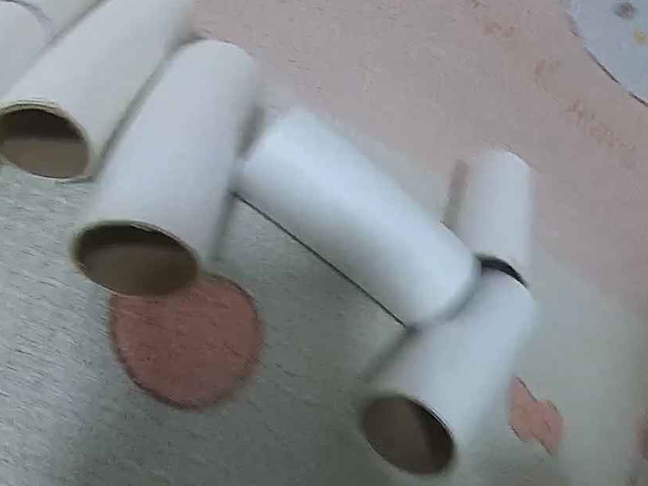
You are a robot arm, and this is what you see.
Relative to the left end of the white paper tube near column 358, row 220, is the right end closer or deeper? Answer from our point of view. Deeper.
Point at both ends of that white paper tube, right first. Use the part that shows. column 454, row 309 and column 258, row 139
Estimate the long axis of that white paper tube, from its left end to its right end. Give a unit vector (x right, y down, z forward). (0.75, 0.64, 0.17)
